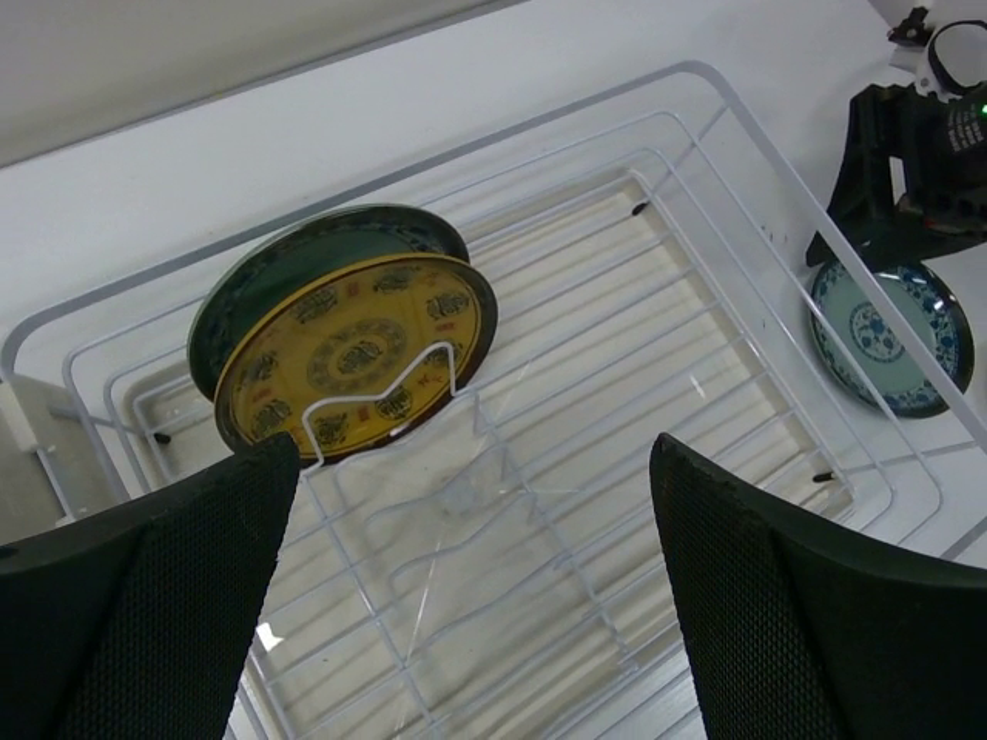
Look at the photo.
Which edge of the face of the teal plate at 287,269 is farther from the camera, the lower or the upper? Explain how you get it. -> Normal (right, down, forward): x=0.48, y=0.54, z=-0.69
Result: Lower.
